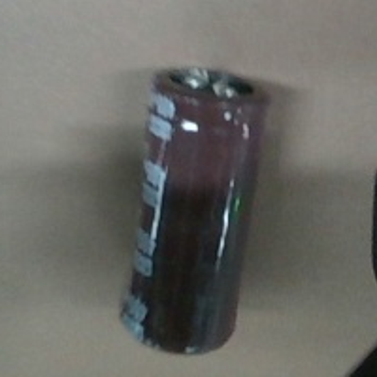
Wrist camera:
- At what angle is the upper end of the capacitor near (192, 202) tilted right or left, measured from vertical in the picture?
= 5° right.
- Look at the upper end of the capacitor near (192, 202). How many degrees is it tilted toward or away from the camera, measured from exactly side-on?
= 18° toward the camera.
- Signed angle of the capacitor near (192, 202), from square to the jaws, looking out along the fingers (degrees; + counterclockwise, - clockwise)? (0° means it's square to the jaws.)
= -6
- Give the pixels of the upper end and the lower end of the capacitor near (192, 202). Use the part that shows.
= (205, 68) and (179, 354)
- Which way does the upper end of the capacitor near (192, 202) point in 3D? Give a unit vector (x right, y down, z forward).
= [0.09, -0.95, -0.29]
